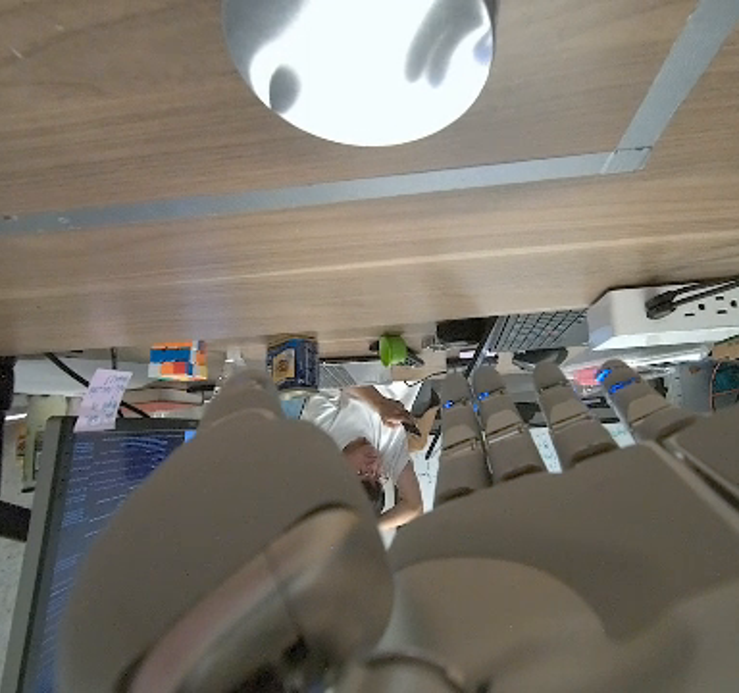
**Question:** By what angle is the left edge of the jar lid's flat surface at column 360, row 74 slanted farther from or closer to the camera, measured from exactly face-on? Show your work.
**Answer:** Normal (right, down, forward): x=0.00, y=0.98, z=-0.22
Result: farther by 3°

